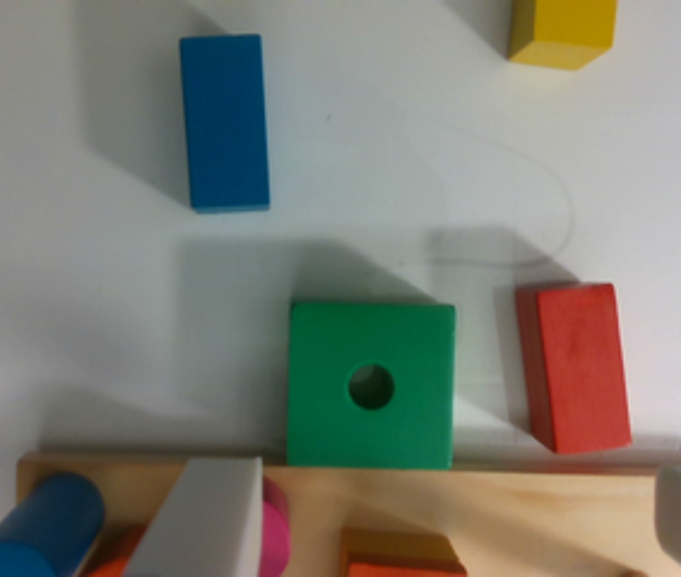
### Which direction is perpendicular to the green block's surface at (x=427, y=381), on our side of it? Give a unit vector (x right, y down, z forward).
[0.05, 0.09, -0.99]

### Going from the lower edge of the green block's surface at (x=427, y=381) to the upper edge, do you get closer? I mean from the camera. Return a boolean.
true

